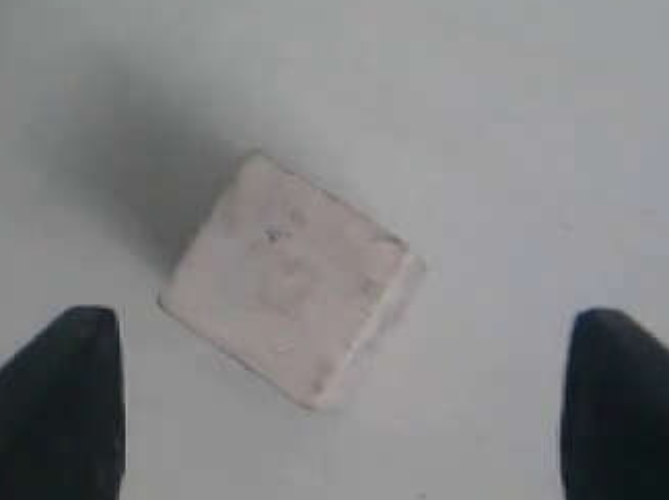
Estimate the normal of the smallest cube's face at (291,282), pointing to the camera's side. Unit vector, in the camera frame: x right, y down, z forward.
x=-0.17, y=-0.11, z=-0.98
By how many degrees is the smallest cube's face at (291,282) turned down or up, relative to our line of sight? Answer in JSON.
{"direction": "up", "degrees": 5}
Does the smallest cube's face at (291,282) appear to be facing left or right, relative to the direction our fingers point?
Left.
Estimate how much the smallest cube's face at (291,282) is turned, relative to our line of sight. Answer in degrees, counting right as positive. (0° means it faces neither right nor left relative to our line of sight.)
-12
